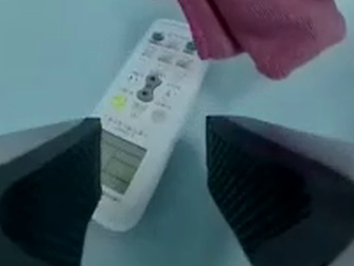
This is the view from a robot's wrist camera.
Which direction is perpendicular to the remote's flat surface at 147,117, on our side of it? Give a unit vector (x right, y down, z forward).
(-0.01, -0.38, -0.92)
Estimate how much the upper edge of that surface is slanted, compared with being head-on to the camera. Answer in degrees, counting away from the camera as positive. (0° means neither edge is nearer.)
26
